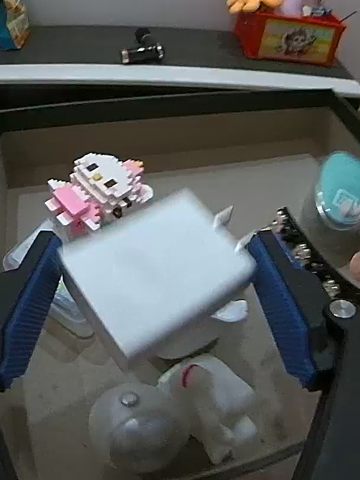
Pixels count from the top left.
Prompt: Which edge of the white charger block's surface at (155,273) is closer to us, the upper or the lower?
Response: lower

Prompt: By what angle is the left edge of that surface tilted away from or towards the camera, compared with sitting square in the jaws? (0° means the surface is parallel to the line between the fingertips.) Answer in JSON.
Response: {"direction": "towards", "degrees": 6}

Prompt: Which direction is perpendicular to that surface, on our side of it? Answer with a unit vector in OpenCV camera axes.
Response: (0.17, -0.49, -0.85)

